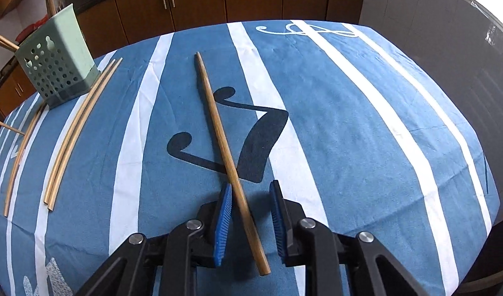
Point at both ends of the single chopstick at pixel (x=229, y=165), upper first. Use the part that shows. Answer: (x=198, y=52) and (x=267, y=274)
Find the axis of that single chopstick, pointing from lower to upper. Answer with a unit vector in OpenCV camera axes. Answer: x=-0.31, y=-0.77, z=0.55
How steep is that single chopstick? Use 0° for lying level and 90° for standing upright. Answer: 1 degree.
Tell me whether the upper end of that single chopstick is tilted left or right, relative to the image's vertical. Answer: Left.
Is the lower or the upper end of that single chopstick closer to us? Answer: The lower end.
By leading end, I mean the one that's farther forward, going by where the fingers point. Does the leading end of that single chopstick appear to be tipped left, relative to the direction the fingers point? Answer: Yes.
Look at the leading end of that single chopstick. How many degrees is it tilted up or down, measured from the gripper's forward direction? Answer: Up by 37 degrees.
